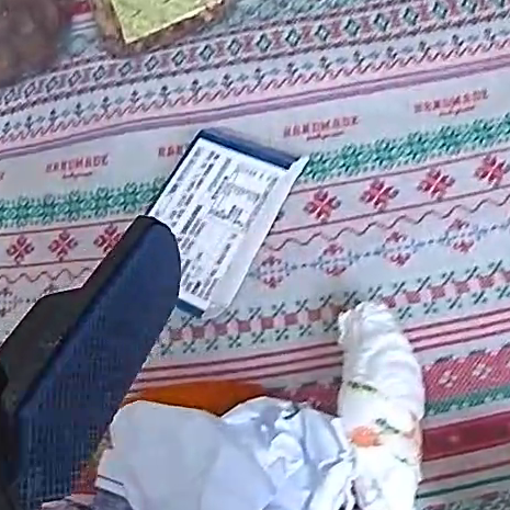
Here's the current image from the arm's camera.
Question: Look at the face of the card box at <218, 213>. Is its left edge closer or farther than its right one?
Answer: Farther.

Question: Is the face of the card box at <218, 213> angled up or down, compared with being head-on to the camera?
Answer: Up.

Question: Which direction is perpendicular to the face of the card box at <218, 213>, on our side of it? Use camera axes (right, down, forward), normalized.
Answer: x=-0.28, y=-0.44, z=-0.85

